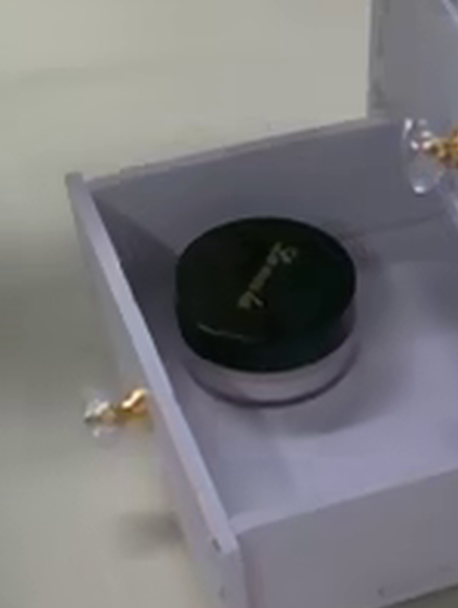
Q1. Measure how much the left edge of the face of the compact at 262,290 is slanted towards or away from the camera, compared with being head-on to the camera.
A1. away from the camera by 4 degrees

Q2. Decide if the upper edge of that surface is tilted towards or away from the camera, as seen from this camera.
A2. away from the camera

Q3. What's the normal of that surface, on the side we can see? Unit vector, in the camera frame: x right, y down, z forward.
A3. [-0.07, -0.72, -0.69]

